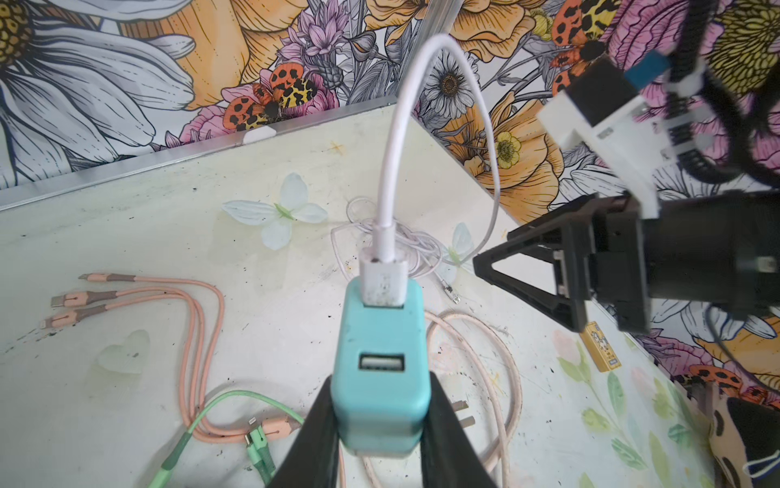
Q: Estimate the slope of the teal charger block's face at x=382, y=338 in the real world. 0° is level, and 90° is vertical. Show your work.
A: Normal (right, down, forward): (0.04, -0.64, -0.76)
Up: (0.35, -0.51, -0.78)
Result: 20°.
